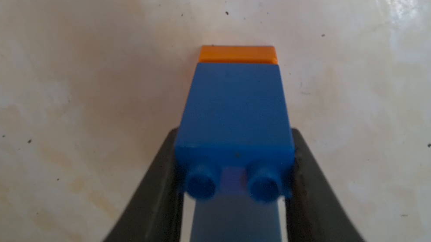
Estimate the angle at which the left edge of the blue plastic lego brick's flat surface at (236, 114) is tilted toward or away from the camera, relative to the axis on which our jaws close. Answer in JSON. {"direction": "toward", "degrees": 1}
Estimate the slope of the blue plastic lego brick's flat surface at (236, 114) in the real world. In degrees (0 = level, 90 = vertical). 87°
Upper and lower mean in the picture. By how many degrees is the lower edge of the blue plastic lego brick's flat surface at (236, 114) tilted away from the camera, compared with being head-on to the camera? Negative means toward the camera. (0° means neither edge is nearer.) -54
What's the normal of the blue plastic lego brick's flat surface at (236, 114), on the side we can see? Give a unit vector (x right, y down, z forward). (-0.01, -0.80, -0.60)
